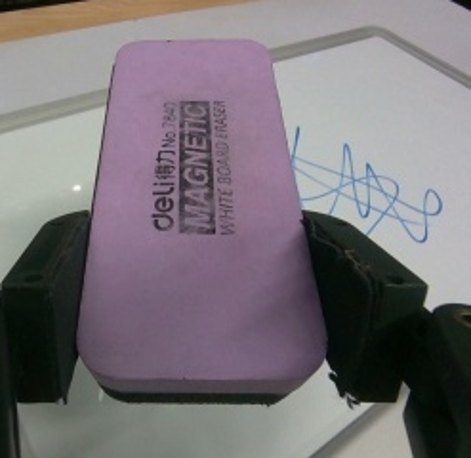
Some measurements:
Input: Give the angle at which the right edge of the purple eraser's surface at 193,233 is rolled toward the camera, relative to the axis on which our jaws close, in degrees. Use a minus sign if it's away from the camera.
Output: 0
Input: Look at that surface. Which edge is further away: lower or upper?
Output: upper
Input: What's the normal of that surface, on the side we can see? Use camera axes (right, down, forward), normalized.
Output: (0.16, -0.51, -0.85)
